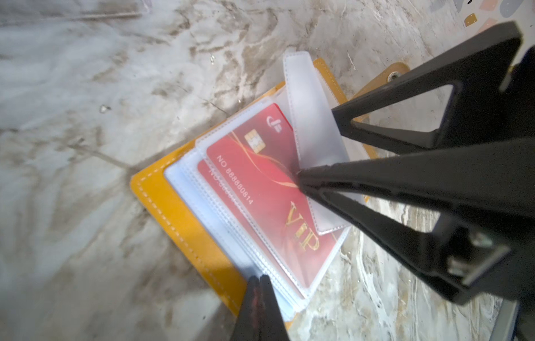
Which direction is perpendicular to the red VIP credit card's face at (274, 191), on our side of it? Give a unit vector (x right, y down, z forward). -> [0.46, -0.22, -0.86]
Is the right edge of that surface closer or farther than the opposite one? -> farther
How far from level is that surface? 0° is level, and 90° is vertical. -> 2 degrees
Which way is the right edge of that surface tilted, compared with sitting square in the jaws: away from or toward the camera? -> away from the camera
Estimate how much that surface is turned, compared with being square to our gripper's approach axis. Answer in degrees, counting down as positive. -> -38
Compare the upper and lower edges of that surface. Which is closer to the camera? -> the lower edge
